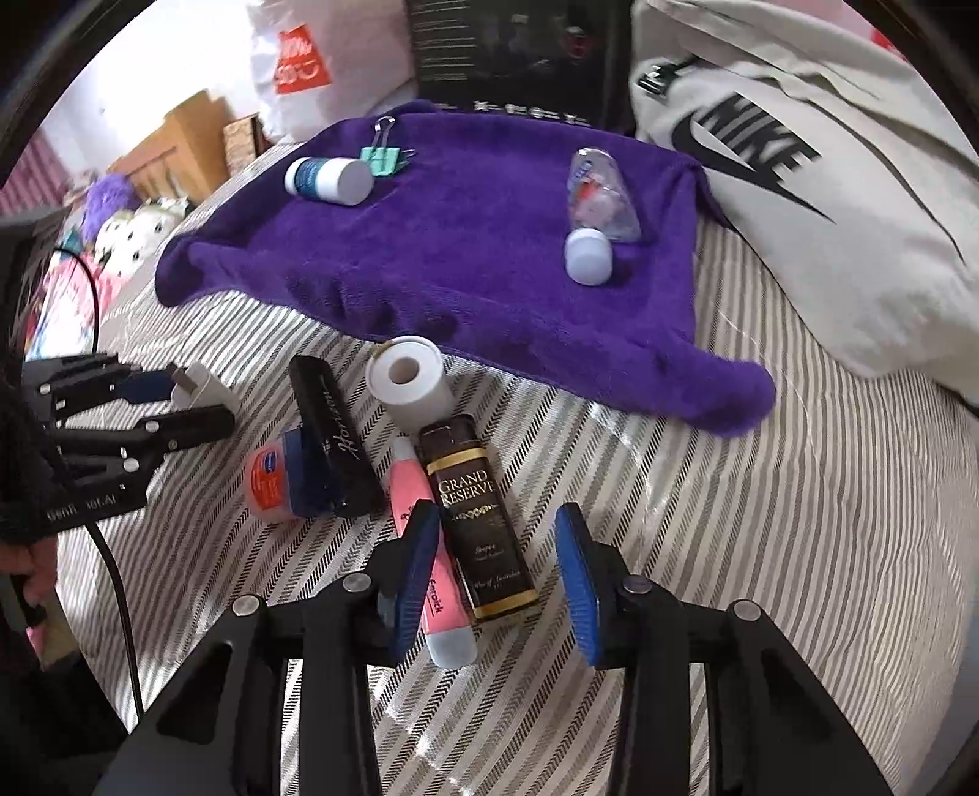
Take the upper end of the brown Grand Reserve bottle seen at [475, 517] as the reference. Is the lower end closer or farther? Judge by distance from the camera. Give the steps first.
Ends: lower [505, 614]; upper [447, 418]
Axis, upper to lower (right, down, forward): [0.28, 0.83, -0.49]
Result: closer
